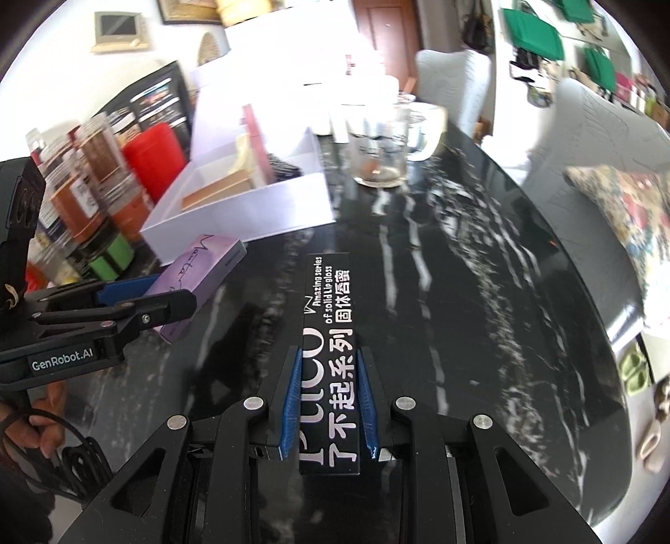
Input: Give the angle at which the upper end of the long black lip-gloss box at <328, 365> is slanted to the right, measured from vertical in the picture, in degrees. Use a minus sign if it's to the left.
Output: -1
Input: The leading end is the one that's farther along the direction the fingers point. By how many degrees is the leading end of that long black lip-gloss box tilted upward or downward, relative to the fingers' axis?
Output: 37° up.
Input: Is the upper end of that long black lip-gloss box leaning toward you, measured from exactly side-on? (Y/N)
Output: N
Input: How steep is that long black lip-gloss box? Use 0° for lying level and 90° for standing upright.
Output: 2°.
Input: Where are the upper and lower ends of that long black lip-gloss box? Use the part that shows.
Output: <327, 253> and <330, 476>
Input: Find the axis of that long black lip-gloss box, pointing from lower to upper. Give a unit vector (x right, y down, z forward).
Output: (-0.02, -0.76, 0.65)
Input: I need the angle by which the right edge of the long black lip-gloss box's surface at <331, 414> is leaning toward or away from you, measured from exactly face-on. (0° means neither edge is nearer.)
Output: 3° toward.
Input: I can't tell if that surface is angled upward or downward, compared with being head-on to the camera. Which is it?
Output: Up.
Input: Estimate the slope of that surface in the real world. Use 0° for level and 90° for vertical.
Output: 6°.
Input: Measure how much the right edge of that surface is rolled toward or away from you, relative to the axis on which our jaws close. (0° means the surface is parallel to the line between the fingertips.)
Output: 4° toward.
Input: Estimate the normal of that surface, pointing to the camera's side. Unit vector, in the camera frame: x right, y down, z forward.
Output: (-0.05, -0.67, -0.74)
